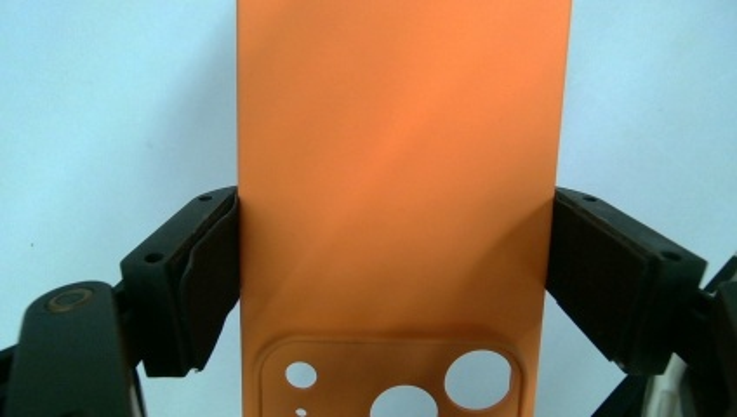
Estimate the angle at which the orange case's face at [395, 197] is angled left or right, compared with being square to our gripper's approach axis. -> right by 1 deg
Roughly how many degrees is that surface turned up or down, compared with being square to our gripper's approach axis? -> up by 10 deg
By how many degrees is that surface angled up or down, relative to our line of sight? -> down by 6 deg
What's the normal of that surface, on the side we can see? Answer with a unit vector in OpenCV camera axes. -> [0.02, 0.13, -0.99]
